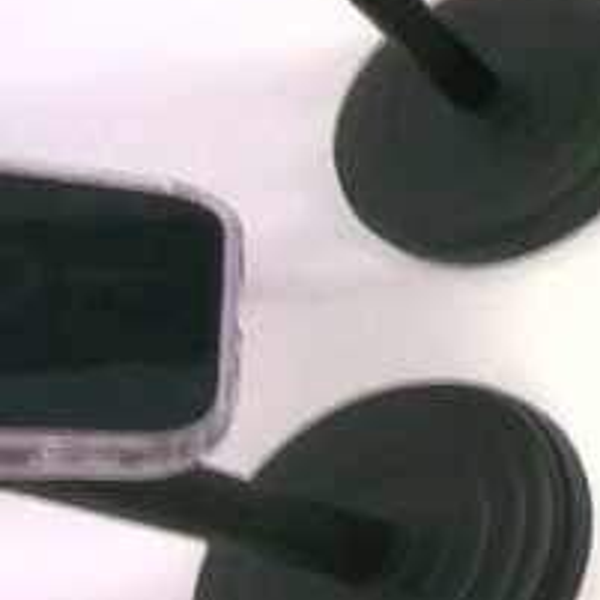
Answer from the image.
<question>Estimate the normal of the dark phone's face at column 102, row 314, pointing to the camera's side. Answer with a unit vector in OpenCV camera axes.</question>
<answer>x=0.23, y=-0.65, z=-0.73</answer>
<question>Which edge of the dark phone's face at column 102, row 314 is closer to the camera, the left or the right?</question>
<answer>The left edge</answer>
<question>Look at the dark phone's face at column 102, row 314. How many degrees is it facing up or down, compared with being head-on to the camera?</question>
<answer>Up by 41 deg</answer>
